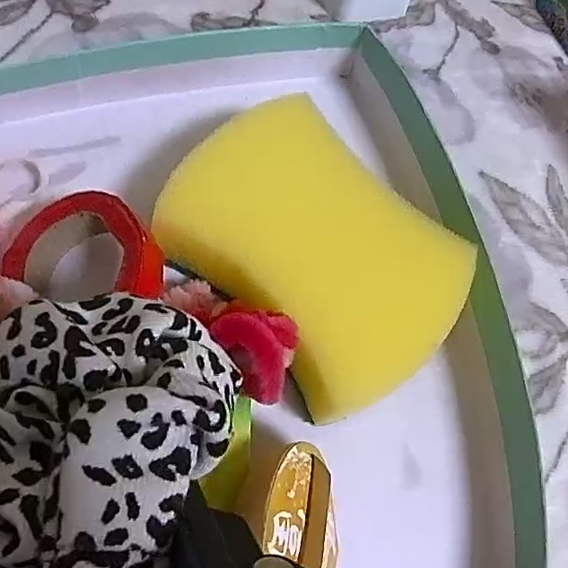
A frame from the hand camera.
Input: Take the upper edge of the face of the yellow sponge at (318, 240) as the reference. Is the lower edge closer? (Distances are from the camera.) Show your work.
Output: Normal (right, down, forward): x=0.17, y=-0.35, z=-0.92
Result: Yes
